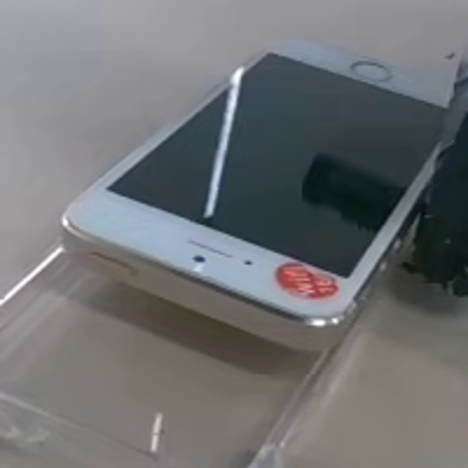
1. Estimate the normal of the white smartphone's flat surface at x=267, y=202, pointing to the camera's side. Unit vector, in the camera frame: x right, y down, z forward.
[0.17, -0.85, -0.50]
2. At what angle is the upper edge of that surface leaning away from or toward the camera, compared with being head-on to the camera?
Away by 61 deg.
